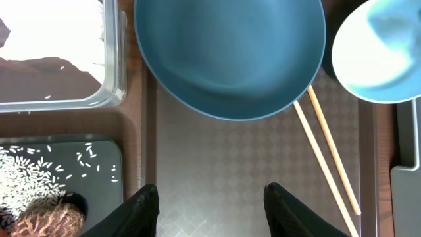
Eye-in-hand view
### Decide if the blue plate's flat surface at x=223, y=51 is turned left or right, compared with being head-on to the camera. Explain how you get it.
Normal (right, down, forward): (0.19, -0.05, -0.98)
Result: right

